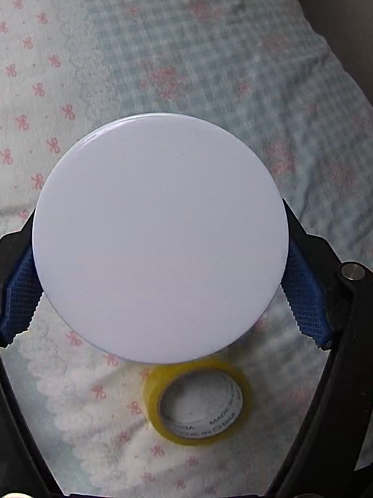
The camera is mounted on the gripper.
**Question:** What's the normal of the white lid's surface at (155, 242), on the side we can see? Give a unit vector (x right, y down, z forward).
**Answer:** x=0.09, y=0.04, z=-0.99

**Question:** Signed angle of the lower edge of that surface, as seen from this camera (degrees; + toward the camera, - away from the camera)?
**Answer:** -2

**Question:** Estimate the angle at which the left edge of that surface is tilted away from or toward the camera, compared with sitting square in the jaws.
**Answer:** toward the camera by 1°

